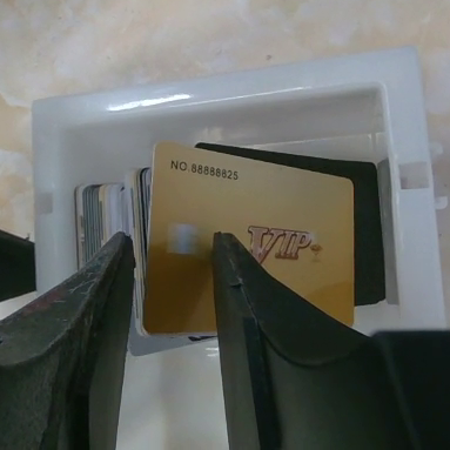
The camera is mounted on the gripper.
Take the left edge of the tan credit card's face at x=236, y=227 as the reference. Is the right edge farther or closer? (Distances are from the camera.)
farther
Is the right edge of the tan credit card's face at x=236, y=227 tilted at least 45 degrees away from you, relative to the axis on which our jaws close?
no
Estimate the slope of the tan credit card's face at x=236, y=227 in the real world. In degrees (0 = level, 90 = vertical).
44 degrees
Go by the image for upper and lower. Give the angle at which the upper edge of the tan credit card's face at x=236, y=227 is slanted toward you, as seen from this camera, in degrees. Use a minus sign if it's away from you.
-3
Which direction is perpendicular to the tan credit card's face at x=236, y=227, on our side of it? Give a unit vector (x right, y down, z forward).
(0.49, -0.05, -0.87)
